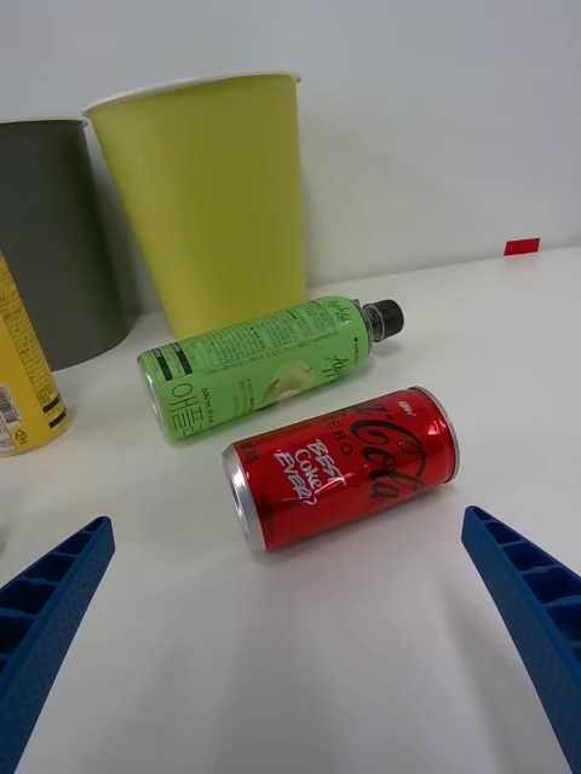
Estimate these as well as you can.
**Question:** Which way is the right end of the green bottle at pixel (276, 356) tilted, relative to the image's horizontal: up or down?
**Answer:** up

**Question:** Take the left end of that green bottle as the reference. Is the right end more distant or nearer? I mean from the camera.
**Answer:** more distant

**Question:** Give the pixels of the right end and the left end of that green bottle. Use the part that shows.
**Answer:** (401, 309) and (152, 404)

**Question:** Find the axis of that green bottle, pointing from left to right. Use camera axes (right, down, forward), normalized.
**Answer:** x=0.87, y=-0.36, z=0.35

